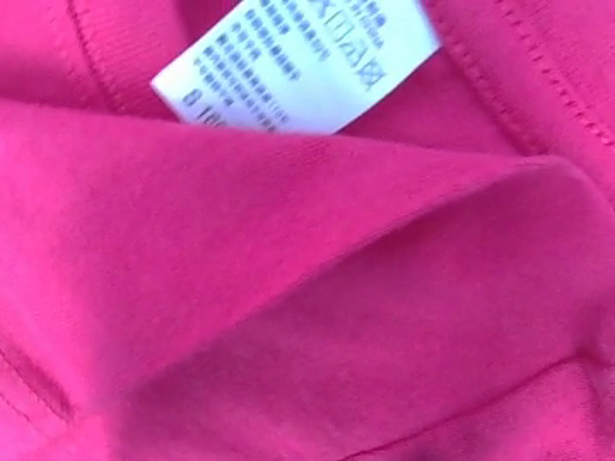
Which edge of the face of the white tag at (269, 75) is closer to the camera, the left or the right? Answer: right
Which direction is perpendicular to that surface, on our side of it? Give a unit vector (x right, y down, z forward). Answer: [-0.13, 0.33, -0.94]
